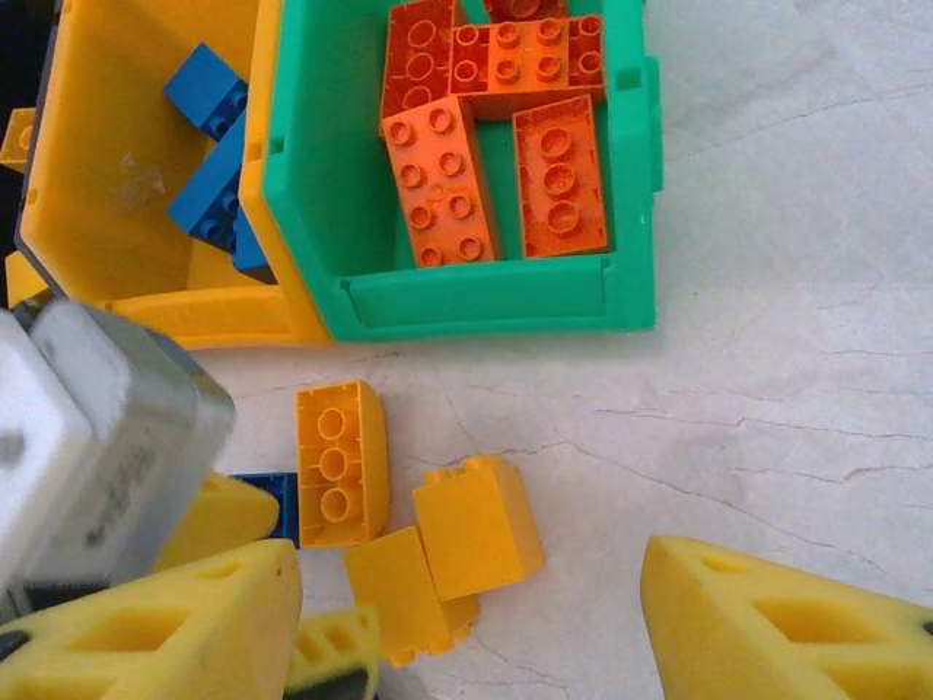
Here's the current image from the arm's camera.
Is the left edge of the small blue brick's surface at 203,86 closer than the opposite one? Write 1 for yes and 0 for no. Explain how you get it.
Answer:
Normal (right, down, forward): [-0.32, -0.19, -0.93]
Result: 0
